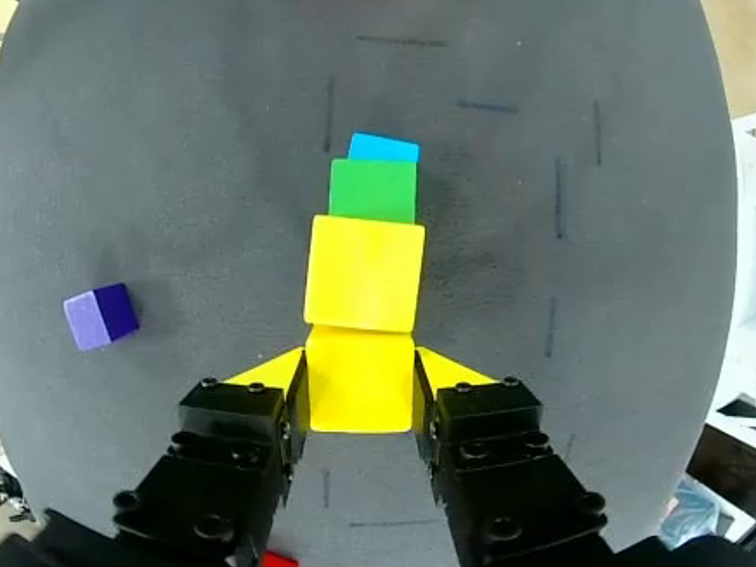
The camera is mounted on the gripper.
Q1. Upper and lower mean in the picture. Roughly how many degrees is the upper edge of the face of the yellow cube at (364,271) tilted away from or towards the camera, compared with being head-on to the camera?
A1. towards by 6 degrees

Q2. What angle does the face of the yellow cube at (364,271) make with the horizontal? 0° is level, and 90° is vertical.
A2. 0 degrees

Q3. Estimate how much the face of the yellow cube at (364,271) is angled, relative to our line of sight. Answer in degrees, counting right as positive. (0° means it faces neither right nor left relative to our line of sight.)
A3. 0

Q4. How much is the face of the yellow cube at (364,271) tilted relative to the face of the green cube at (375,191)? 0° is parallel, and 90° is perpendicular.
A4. 1 degree

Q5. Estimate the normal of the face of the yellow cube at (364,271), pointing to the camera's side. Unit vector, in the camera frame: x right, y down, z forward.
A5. [0.04, 0.14, -0.99]

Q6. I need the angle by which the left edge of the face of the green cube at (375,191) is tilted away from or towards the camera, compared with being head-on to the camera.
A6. towards by 2 degrees

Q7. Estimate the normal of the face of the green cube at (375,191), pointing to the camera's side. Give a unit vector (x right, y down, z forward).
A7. [0.04, 0.17, -0.98]

